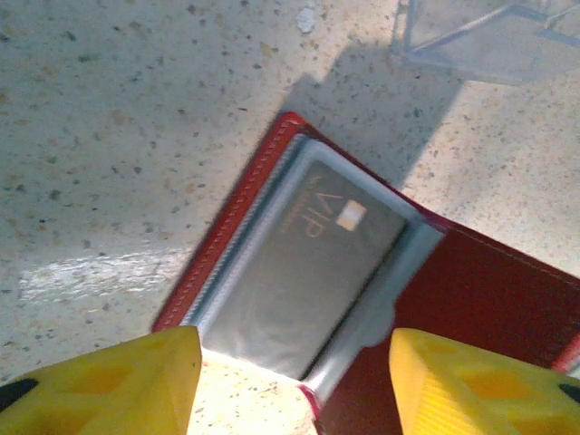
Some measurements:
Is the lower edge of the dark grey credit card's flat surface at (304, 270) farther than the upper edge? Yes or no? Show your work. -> Normal (right, down, forward): (0.23, 0.44, -0.87)
Result: Yes
